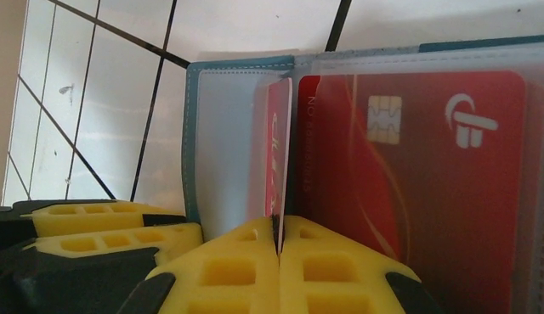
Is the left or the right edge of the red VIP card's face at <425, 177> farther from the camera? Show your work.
Normal (right, down, forward): x=-0.69, y=0.08, z=-0.71
Result: left
